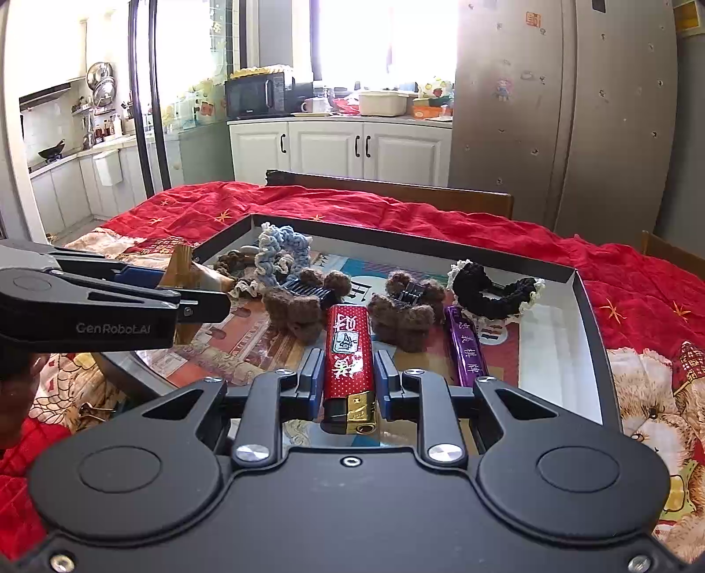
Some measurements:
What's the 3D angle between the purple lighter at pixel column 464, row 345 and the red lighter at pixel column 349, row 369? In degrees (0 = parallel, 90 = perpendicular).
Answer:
4°
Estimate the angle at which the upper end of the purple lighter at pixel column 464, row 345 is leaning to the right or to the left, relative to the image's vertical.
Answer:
17° to the left
